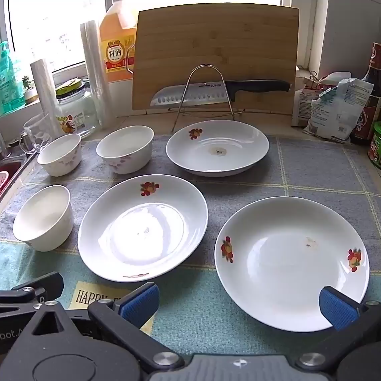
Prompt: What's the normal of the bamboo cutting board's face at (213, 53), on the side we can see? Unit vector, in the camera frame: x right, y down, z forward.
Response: x=-0.21, y=0.32, z=-0.92

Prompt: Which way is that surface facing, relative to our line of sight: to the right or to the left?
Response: Left.

